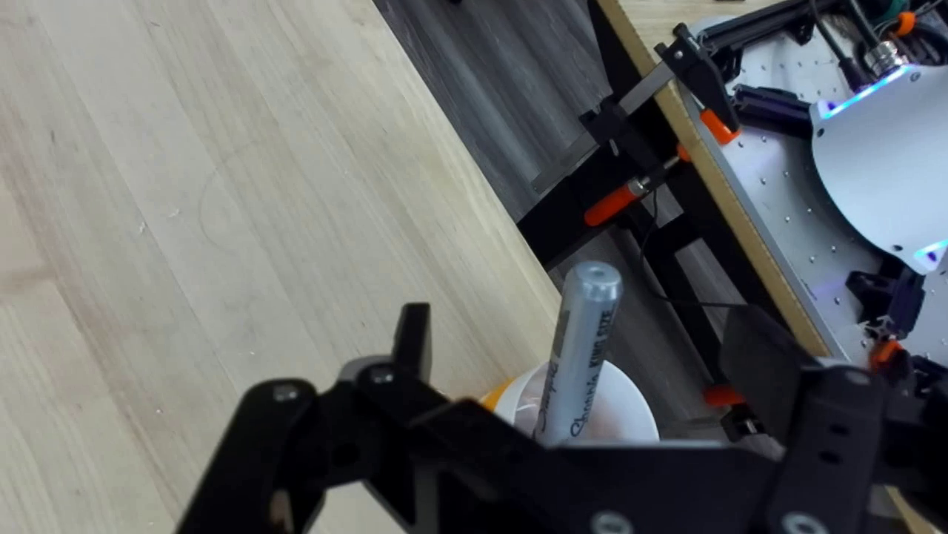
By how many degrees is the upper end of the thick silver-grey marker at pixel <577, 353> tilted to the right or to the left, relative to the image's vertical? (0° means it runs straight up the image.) right by 13°
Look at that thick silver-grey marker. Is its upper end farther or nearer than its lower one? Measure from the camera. nearer
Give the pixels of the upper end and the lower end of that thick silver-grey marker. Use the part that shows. <598, 261> and <555, 449>
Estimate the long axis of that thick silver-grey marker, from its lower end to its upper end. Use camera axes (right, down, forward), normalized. (0.08, -0.85, -0.52)
